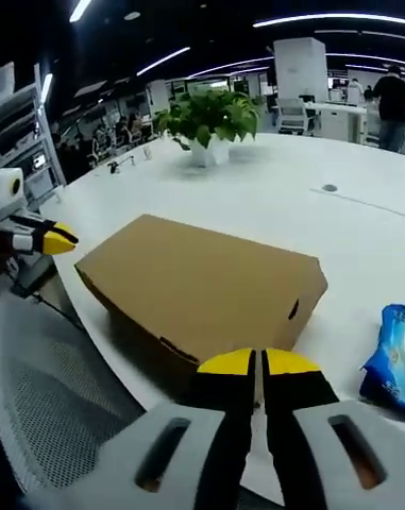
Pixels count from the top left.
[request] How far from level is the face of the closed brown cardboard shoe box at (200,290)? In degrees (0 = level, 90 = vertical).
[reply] 2 deg
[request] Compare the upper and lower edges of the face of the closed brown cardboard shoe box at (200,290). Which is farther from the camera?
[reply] The upper edge
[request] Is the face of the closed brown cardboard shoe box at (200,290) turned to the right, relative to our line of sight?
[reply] No
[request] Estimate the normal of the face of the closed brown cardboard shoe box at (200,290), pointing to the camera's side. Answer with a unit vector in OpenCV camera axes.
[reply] (-0.22, -0.76, -0.61)
